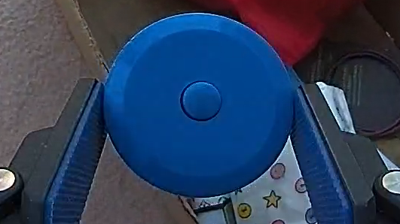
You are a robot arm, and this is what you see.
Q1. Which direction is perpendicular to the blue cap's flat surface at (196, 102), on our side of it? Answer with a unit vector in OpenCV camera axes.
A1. (0.07, -0.12, -0.99)

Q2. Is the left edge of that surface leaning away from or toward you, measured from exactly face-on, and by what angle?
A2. Toward by 3°

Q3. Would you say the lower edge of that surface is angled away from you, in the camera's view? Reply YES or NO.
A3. NO

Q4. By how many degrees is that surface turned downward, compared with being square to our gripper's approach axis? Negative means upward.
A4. -40

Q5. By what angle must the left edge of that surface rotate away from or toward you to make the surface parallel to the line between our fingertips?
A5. Turn it away from me by 3°

